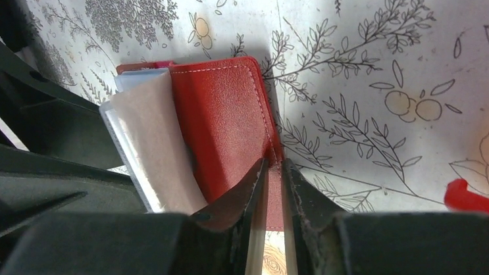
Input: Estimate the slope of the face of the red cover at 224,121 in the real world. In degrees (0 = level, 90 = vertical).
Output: 12°
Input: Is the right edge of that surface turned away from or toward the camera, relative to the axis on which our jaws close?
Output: toward
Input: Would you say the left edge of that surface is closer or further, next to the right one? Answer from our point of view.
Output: further
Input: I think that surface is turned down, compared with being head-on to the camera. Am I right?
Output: yes
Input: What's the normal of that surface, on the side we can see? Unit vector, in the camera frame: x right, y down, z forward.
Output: (-0.51, 0.45, -0.74)
